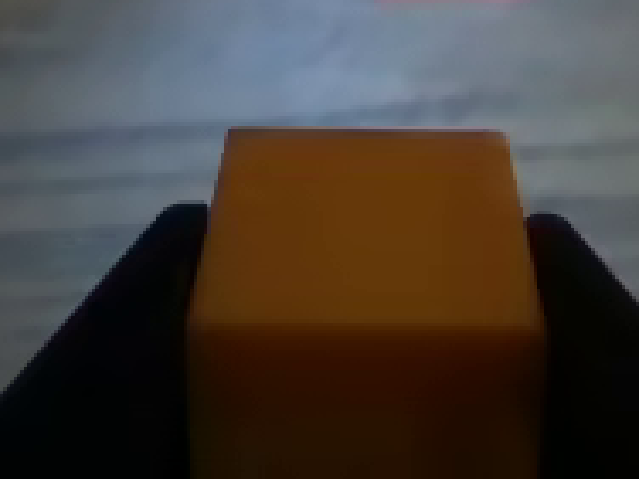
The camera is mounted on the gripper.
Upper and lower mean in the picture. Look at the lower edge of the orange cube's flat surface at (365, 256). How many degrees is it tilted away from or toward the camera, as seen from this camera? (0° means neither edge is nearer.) toward the camera by 49°
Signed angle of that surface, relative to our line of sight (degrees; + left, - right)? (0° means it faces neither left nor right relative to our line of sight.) -5
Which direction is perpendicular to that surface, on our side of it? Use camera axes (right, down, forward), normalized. [0.03, -0.76, -0.64]
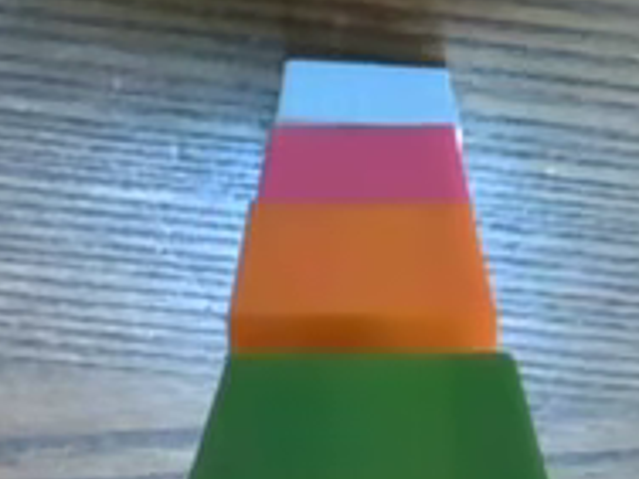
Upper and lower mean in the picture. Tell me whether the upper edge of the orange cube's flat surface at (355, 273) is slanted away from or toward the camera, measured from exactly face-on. away from the camera
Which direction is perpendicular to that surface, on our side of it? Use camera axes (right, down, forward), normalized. [-0.01, -0.87, -0.49]
